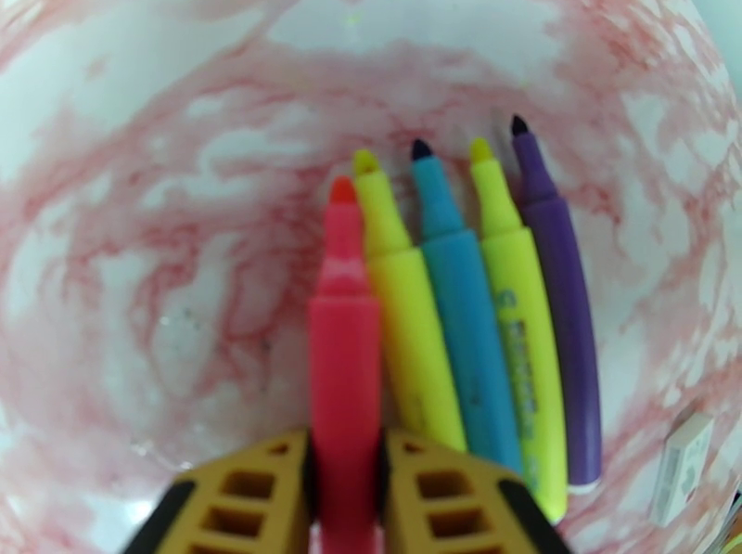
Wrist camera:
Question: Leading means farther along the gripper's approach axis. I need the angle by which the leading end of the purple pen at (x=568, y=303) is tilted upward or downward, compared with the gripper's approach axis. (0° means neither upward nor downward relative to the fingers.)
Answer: upward by 58 degrees

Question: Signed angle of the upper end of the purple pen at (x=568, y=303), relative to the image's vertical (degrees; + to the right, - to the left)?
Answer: -11

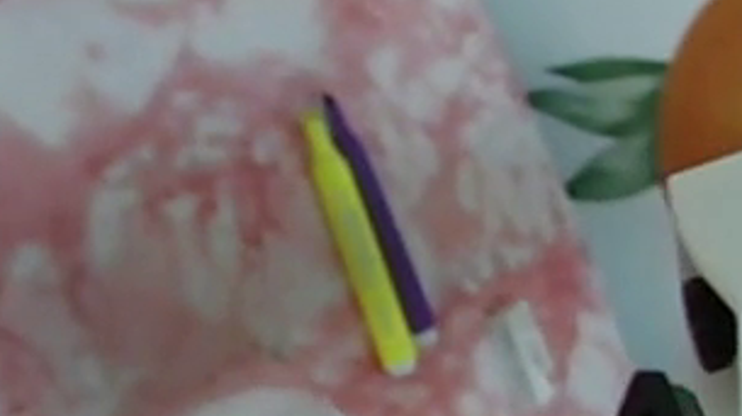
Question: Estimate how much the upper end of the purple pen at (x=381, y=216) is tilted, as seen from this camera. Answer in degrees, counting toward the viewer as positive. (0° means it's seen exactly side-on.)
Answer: -1

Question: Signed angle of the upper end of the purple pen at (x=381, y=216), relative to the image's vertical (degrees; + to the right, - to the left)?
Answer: -22

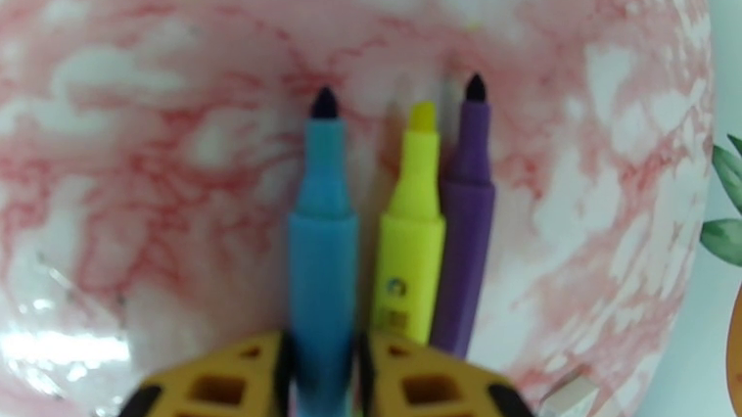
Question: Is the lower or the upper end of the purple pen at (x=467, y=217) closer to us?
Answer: the upper end

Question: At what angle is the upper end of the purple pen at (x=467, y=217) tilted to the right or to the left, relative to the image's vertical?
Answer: to the right by 5 degrees

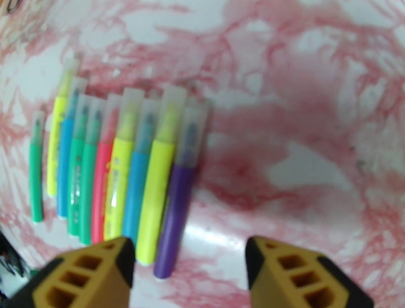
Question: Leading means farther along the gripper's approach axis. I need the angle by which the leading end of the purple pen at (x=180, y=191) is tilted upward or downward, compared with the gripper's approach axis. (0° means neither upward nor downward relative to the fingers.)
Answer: upward by 64 degrees

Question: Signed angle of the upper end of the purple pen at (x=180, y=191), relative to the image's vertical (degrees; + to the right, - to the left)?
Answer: 12

